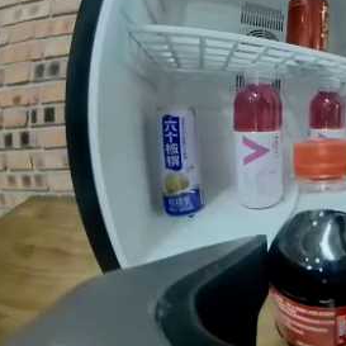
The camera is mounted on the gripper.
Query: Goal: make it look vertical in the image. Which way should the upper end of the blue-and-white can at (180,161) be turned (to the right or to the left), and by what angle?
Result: turn it to the right by 3°
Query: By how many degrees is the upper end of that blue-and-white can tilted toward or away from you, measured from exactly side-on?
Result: toward me by 13°
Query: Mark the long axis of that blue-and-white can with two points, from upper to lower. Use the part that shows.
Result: (180,108) and (185,215)
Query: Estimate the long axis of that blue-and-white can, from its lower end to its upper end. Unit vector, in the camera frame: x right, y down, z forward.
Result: [-0.07, -0.96, -0.26]
